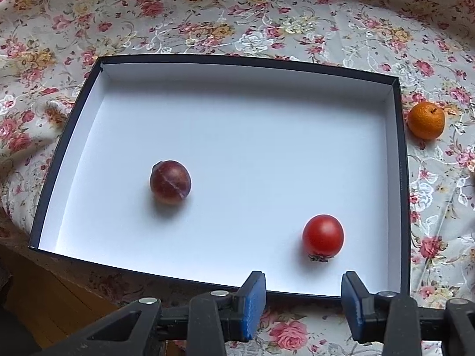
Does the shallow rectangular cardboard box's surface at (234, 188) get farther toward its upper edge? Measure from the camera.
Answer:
Yes
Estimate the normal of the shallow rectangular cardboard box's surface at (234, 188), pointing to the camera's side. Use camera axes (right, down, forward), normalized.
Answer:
x=-0.10, y=-0.40, z=-0.91
